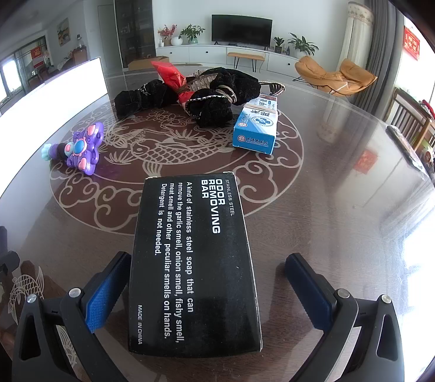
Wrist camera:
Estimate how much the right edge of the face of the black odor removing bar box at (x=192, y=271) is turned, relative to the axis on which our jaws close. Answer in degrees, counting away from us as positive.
-1
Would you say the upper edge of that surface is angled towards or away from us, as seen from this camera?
away from us
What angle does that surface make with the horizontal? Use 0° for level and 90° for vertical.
1 deg
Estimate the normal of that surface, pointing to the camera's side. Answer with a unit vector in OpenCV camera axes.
(0.02, -0.63, -0.77)
